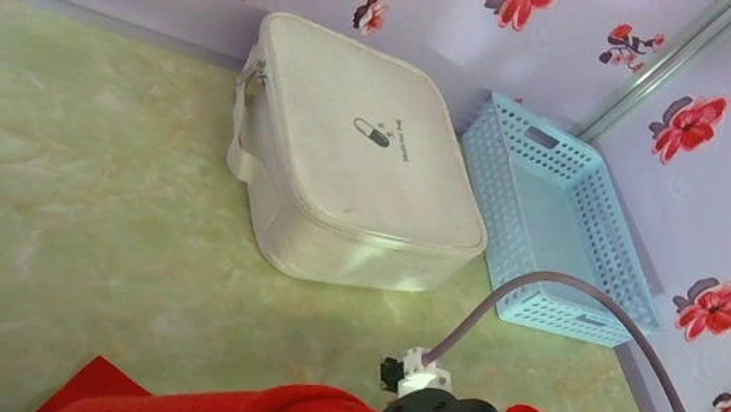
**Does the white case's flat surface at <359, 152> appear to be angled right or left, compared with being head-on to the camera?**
right

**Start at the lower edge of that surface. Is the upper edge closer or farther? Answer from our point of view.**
farther

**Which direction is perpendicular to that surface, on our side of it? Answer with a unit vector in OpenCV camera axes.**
[0.51, -0.56, -0.65]

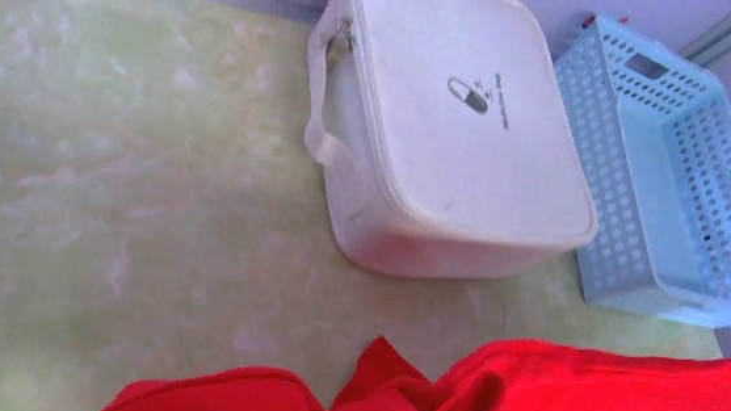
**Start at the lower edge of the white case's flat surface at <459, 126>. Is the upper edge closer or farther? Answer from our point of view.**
farther

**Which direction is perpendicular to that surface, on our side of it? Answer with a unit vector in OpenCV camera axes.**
[0.51, -0.44, -0.74]

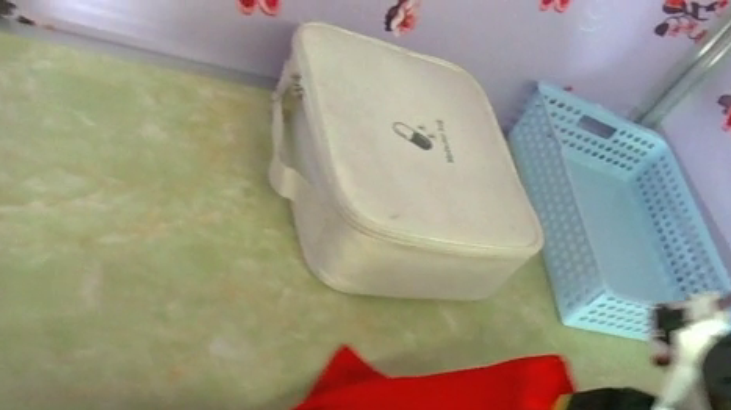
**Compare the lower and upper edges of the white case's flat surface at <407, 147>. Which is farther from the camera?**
upper

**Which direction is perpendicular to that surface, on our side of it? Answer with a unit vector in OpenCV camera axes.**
[0.41, -0.63, -0.65]

